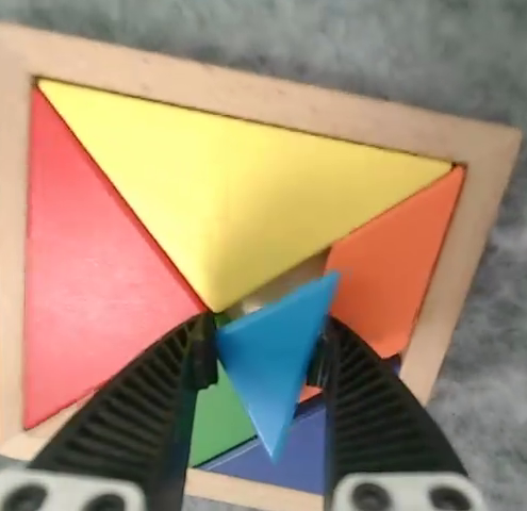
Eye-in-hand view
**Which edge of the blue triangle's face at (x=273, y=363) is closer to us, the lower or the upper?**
Upper.

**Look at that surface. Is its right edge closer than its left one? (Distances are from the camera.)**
Yes.

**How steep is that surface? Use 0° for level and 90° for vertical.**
9 deg.

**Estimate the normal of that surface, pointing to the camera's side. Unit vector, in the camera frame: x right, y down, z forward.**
x=-0.24, y=0.25, z=-0.94

